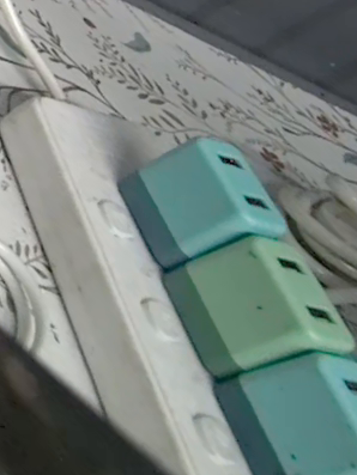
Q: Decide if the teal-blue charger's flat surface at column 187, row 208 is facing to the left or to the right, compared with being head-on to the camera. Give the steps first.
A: Normal (right, down, forward): [-0.58, -0.05, -0.81]
Result: to the left
